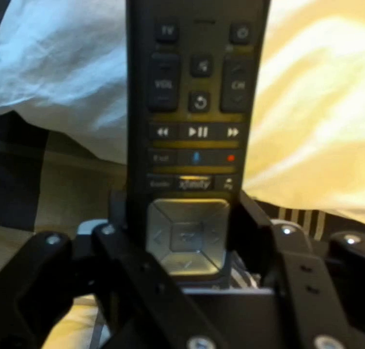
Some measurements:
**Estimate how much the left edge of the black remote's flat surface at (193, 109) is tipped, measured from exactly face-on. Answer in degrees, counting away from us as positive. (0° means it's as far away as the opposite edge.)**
-16

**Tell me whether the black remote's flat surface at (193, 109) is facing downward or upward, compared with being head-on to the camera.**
Downward

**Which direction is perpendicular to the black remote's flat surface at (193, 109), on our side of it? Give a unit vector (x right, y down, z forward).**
x=0.24, y=0.33, z=-0.91

